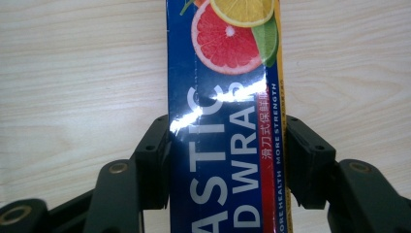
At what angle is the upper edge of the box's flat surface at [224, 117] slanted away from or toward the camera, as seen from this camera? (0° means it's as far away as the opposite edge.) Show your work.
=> Normal (right, down, forward): [-0.02, -0.10, -0.99]
Result: 5 deg away
